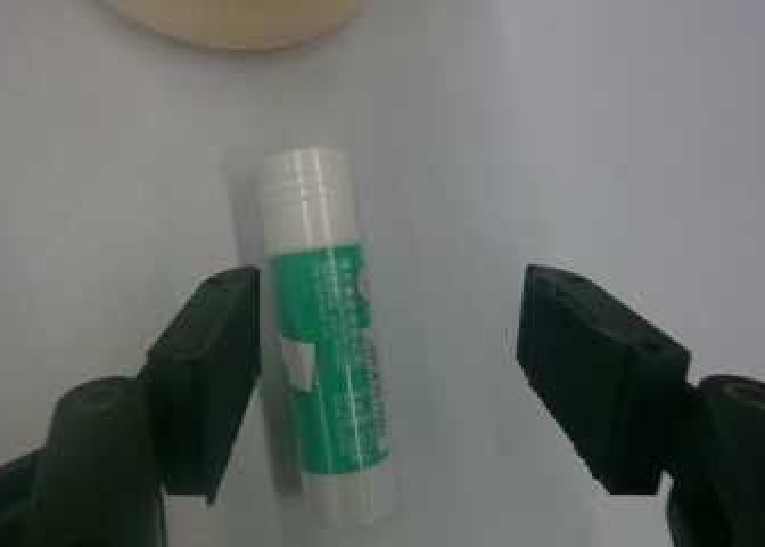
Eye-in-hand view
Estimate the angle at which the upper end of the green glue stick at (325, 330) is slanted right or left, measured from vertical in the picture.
9° left
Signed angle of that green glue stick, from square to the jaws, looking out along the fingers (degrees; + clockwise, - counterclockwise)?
-10
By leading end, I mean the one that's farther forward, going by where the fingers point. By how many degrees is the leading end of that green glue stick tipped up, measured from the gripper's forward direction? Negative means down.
72
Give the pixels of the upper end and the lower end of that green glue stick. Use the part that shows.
(297, 150) and (356, 525)
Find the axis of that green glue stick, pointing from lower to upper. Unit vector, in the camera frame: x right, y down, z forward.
[-0.15, -0.99, -0.01]
